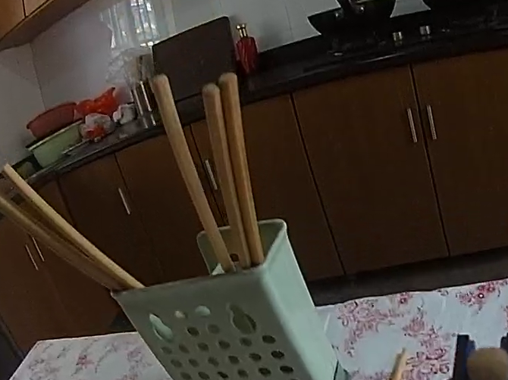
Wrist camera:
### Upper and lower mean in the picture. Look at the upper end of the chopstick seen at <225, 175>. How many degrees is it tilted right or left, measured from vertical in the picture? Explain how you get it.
Ends: upper <210, 83>; lower <247, 267>
Result: left by 11°

